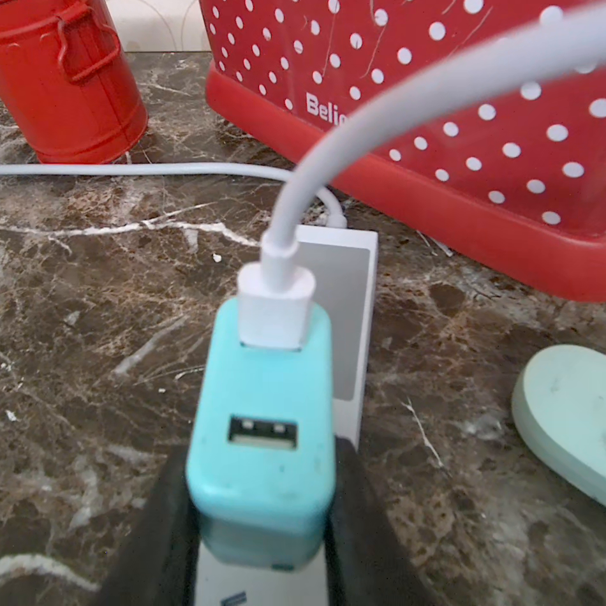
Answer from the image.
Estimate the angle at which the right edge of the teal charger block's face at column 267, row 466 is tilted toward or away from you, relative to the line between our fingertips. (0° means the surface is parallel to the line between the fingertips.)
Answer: toward by 2°
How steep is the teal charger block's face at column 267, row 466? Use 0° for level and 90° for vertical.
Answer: 7°
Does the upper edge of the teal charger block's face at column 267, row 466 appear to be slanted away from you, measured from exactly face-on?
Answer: yes
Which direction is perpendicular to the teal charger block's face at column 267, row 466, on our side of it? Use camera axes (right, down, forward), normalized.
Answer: (0.05, -0.52, -0.85)
